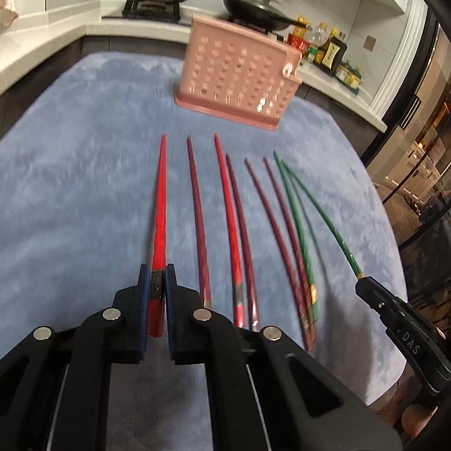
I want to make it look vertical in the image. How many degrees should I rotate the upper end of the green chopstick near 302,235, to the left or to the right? Turn it 13 degrees right
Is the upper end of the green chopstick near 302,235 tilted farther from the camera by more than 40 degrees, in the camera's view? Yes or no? No
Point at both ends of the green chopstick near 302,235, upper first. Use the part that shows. 275,151 and 315,322
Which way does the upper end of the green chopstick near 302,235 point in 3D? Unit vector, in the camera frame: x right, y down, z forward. (-0.08, -0.85, 0.51)
